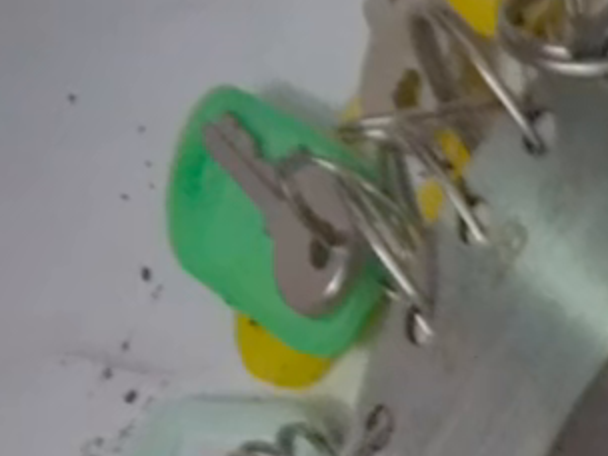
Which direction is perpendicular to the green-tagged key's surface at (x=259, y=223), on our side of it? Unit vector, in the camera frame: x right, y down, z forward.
(-0.90, -0.28, -0.35)

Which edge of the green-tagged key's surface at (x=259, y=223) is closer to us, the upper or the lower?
lower

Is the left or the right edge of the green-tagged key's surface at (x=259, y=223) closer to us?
right

